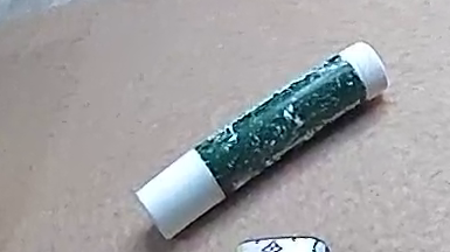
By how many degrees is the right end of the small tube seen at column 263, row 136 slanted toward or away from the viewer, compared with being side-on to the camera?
9 deg away
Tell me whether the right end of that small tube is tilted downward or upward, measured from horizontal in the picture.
up
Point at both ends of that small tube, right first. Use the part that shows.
column 381, row 60 and column 152, row 220
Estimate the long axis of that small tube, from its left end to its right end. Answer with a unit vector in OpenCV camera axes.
x=0.82, y=-0.56, z=0.12
